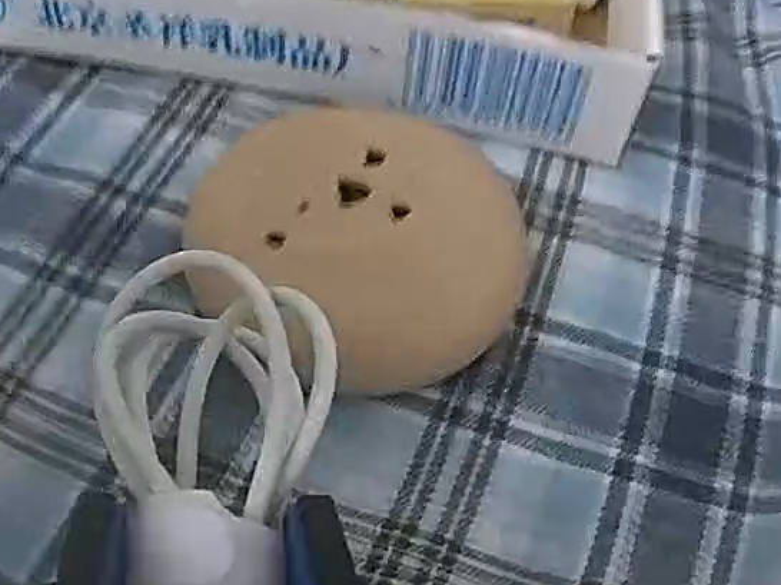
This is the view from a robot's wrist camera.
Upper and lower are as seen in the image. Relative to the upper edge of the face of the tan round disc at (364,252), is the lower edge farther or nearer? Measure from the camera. Nearer.
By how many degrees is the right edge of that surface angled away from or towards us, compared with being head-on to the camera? Towards by 2°.
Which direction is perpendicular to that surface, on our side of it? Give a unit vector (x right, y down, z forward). (0.00, -0.53, -0.85)
